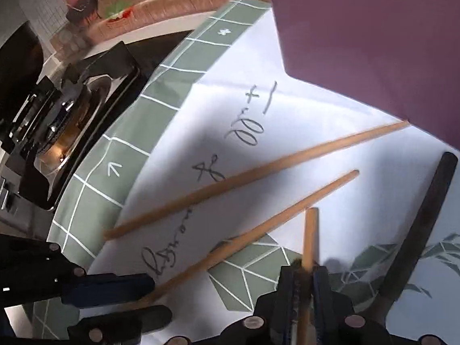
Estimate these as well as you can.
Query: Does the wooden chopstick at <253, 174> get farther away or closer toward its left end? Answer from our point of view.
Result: Farther away.
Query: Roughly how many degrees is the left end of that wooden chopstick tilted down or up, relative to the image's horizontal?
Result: 21 degrees down.
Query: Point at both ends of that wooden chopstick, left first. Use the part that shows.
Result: <104, 239> and <408, 123>
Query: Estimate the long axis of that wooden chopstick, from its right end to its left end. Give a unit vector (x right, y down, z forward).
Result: (-0.91, 0.35, 0.20)
